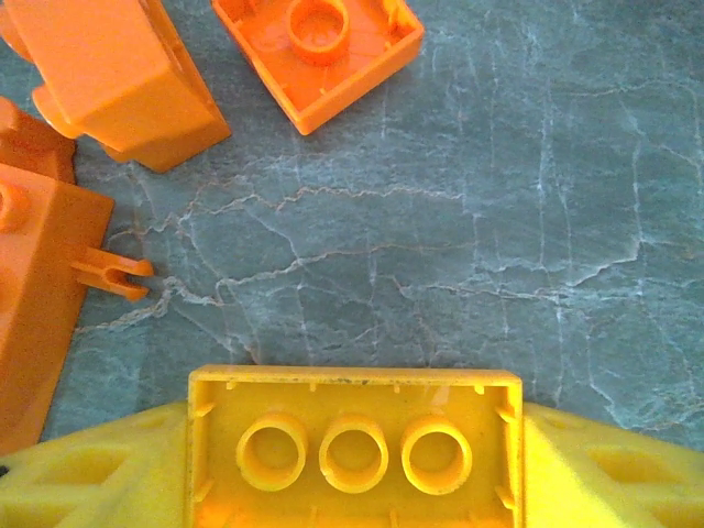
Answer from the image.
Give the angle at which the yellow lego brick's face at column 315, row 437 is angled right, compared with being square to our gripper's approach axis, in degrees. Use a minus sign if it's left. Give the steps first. Normal (right, down, forward): x=-0.01, y=-0.02, z=-1.00
Fingers: x=0.01, y=-0.44, z=0.90
Result: 0
